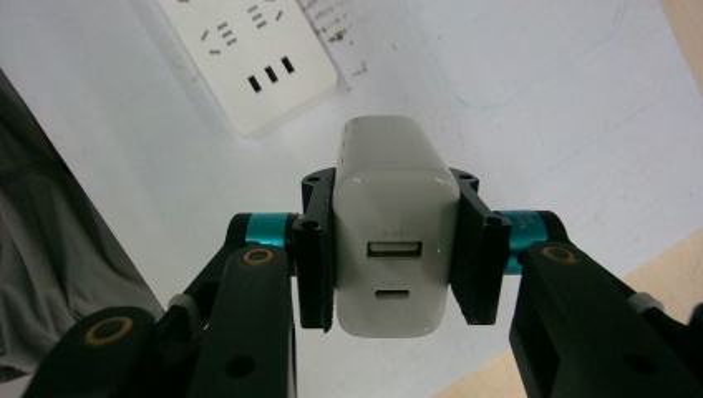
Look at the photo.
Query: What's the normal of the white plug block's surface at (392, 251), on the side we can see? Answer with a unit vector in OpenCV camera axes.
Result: x=0.02, y=0.38, z=-0.93
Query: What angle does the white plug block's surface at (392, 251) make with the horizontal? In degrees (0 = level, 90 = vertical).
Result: 19 degrees
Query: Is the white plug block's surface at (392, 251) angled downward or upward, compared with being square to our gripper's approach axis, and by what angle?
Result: 4 degrees down
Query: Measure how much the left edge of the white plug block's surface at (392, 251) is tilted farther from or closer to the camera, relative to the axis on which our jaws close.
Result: 1 degree closer
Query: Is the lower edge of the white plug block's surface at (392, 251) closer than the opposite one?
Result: nope
